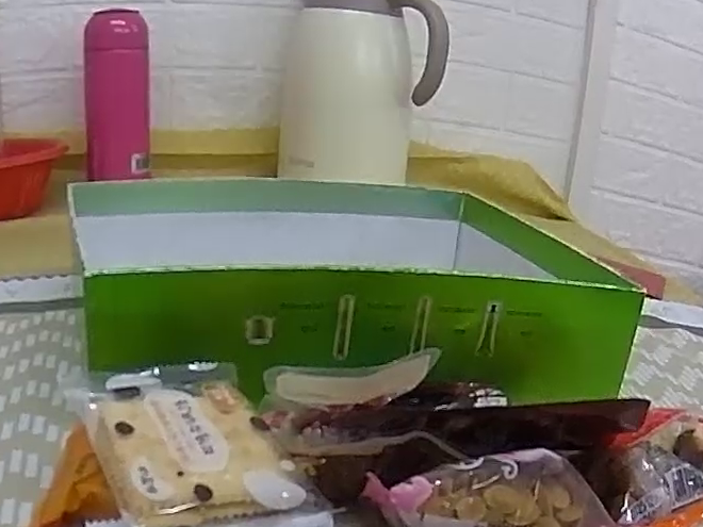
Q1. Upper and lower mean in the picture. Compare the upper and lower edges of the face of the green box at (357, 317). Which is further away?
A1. lower

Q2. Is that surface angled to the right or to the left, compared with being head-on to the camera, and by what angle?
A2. 21° right

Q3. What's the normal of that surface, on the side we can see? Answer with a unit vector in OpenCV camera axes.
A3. (0.33, 0.32, -0.89)

